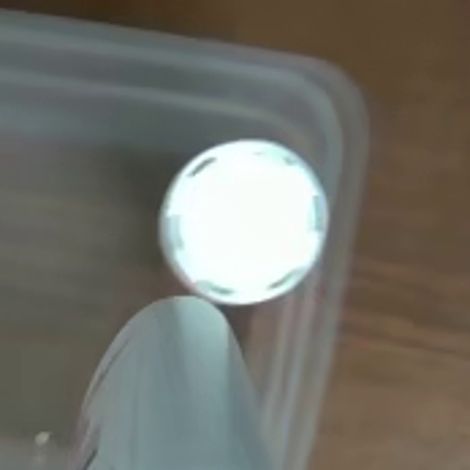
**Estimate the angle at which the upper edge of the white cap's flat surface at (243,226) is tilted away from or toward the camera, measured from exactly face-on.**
8° away from the camera

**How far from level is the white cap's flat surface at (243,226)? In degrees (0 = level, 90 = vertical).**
3°

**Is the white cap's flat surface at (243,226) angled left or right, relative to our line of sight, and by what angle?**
6° right

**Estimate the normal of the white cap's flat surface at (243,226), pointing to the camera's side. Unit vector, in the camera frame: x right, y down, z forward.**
[0.10, -0.13, -0.99]

